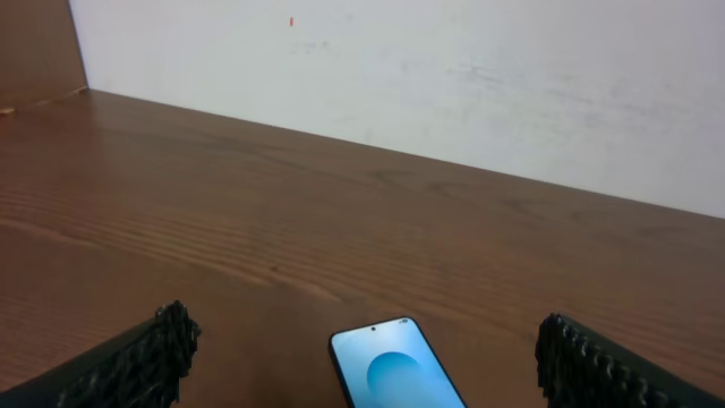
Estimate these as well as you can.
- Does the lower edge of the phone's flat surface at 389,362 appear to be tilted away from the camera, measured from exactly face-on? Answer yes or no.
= no
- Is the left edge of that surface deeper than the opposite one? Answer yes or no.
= no
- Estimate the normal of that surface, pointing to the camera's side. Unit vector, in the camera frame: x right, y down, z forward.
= (0.15, -0.82, -0.55)
